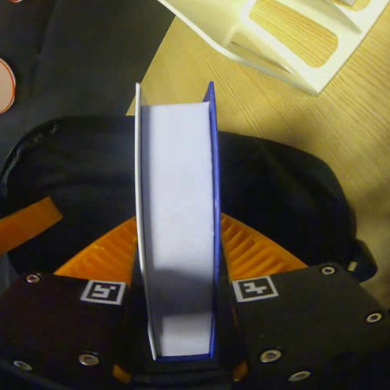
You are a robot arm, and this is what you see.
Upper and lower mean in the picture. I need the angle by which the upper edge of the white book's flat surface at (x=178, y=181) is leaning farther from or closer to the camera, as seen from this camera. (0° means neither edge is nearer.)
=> 0 deg
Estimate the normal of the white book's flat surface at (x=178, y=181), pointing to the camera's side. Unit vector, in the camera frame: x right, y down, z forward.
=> (0.01, 0.06, -1.00)
